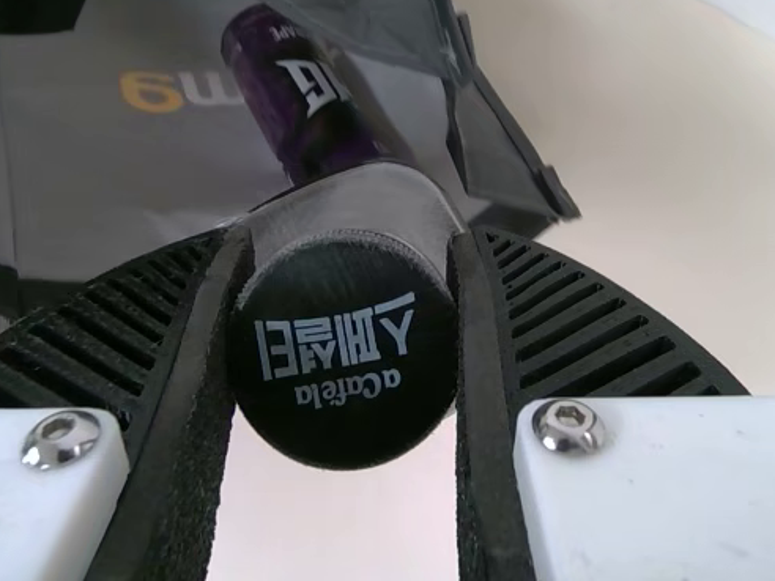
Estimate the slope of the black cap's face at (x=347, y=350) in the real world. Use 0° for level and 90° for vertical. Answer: 21 deg
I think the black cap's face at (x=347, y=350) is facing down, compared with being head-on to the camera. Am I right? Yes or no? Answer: yes
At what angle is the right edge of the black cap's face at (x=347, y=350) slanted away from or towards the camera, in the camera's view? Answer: towards by 3 deg
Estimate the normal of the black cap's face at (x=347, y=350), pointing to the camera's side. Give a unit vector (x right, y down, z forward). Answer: x=0.00, y=0.16, z=-0.99
